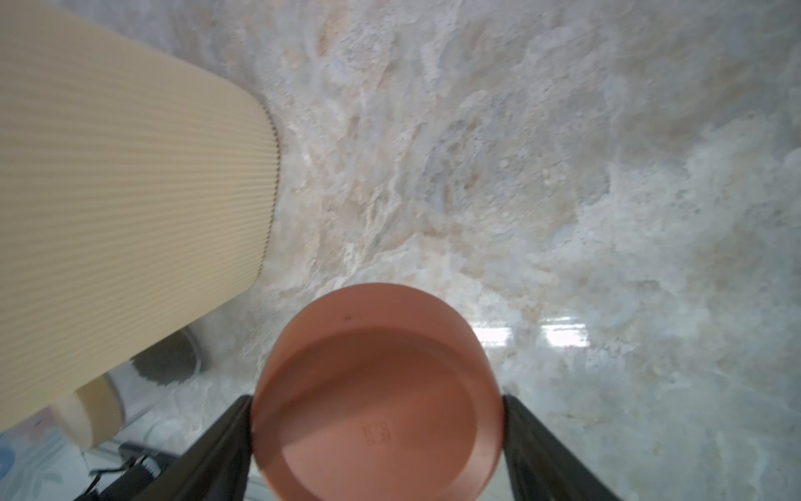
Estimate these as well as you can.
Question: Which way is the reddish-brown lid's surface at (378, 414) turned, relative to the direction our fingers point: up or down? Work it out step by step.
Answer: Normal (right, down, forward): x=0.04, y=0.25, z=-0.97
Fingers: x=-0.05, y=-0.45, z=0.89
Result: Up.

